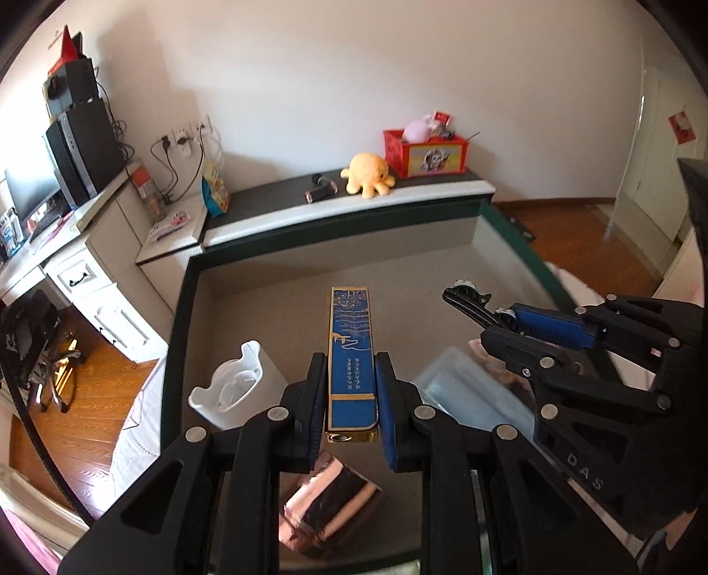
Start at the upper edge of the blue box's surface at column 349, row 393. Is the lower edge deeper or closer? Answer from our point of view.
closer
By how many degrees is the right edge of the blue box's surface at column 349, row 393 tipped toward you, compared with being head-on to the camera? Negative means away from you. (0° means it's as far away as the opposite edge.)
3
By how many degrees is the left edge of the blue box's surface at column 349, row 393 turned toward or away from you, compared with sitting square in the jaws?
away from me by 4°
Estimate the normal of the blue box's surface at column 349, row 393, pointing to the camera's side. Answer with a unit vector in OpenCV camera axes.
x=-0.03, y=-0.78, z=-0.63
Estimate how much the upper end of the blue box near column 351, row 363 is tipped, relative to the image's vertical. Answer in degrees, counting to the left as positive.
0
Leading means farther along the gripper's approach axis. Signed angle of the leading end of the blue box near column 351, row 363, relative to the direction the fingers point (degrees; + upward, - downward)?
27
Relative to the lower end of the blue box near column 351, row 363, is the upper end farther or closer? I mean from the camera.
farther
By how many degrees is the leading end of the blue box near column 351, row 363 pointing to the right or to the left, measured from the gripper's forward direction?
to the right by 1°
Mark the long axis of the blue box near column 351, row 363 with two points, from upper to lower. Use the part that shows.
column 350, row 286 and column 351, row 440
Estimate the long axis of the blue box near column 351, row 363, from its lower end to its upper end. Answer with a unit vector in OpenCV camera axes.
x=-0.01, y=-0.67, z=0.75
